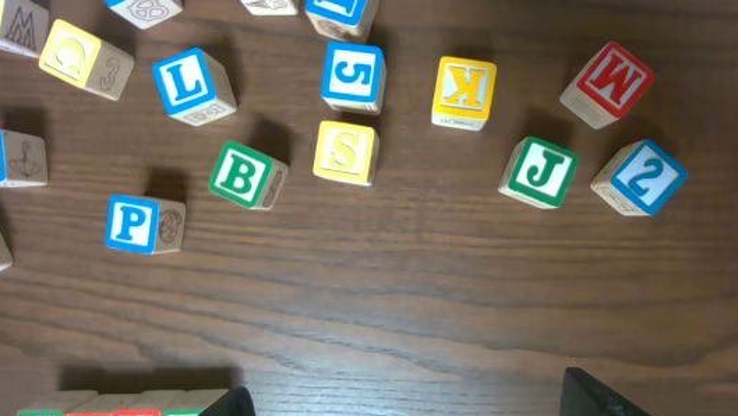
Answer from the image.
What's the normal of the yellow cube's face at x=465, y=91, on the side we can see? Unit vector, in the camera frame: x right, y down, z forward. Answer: (-0.12, -0.01, -0.99)
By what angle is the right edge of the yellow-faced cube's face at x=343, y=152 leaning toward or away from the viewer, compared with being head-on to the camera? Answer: 11 degrees toward
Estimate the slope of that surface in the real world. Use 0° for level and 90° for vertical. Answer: 1 degree
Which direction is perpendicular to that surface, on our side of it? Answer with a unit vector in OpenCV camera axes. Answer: (-0.13, -0.01, -0.99)
